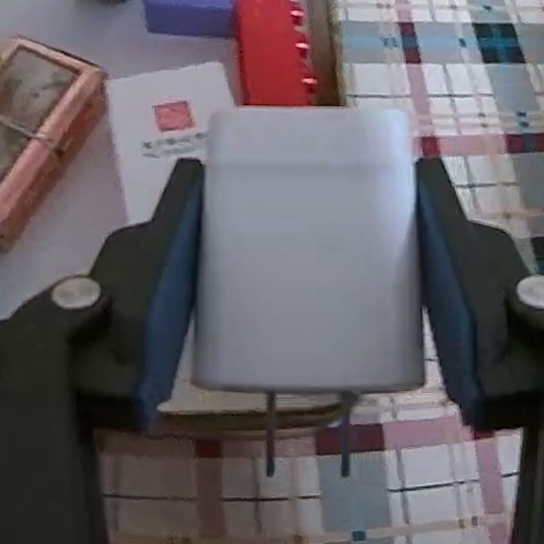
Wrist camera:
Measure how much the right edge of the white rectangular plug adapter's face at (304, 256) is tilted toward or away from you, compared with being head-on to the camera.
0°

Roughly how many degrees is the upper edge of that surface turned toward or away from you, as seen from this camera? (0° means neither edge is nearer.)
away by 14°

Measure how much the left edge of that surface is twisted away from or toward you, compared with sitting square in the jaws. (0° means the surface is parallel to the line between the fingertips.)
0°

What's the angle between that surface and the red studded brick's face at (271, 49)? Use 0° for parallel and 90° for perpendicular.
9°

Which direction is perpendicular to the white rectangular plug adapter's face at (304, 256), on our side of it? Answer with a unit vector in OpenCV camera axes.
x=-0.04, y=-0.21, z=-0.98

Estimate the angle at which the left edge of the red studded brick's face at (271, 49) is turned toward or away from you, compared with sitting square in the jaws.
toward by 4°

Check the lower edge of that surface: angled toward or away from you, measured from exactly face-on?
toward

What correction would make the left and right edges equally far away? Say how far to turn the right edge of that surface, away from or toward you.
turn it toward me by 3°

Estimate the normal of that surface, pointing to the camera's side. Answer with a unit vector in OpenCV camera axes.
x=0.03, y=-0.35, z=-0.94

